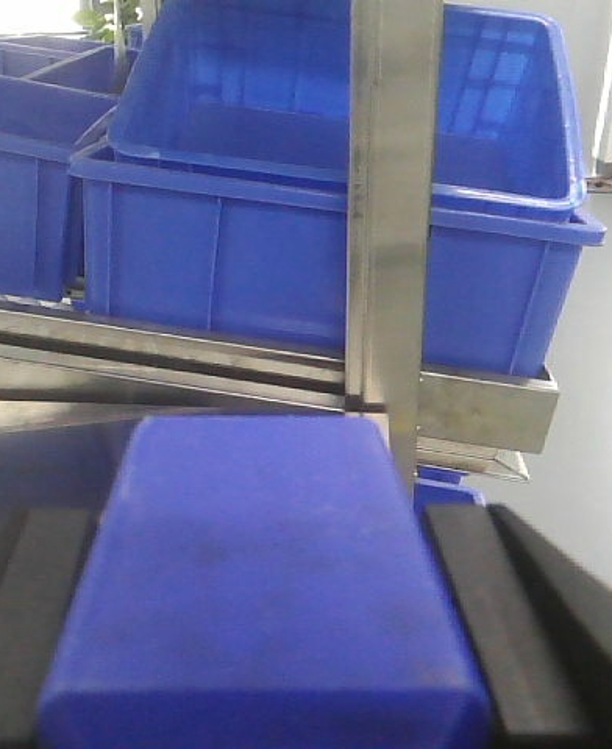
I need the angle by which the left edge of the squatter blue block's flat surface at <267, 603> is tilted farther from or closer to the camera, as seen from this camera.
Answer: Farther by 3°.
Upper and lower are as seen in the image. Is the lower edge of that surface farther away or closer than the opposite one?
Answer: Closer.
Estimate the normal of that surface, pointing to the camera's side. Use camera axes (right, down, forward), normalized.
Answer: x=-0.01, y=-0.91, z=-0.41
